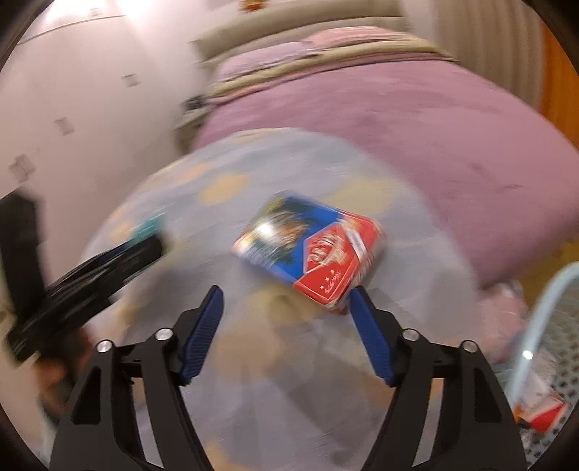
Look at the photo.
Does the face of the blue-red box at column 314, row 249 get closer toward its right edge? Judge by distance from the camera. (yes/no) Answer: Yes
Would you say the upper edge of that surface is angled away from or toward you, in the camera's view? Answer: Away
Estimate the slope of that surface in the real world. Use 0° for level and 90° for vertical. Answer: 2 deg
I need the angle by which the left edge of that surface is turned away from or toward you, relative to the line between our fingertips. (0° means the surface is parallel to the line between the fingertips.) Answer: Away by 20 deg
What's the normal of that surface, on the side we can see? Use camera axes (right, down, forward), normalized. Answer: (-0.33, -0.50, -0.80)
